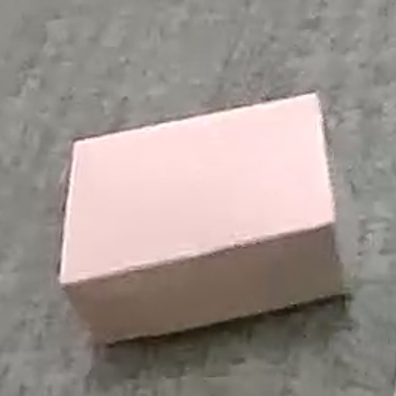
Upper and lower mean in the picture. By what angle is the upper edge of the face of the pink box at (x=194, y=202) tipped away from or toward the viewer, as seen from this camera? 43° away.
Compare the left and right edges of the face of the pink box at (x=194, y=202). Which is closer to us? Right.
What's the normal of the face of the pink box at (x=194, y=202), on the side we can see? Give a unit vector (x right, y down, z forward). [-0.28, -0.65, -0.70]
